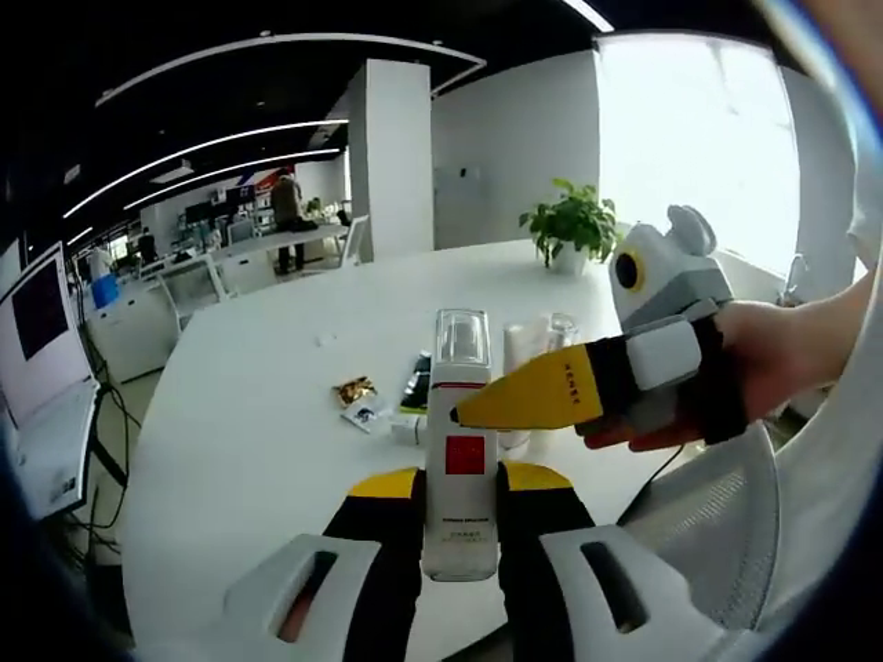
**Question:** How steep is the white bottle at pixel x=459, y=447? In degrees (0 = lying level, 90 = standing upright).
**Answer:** 31 degrees

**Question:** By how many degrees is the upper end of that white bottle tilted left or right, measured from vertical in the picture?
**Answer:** 1 degree left

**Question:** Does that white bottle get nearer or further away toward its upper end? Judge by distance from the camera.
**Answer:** Further away

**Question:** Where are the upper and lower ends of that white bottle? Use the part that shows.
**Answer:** x=456, y=309 and x=460, y=581

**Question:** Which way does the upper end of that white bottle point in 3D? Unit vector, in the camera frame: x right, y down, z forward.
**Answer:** (0.01, -0.86, 0.51)

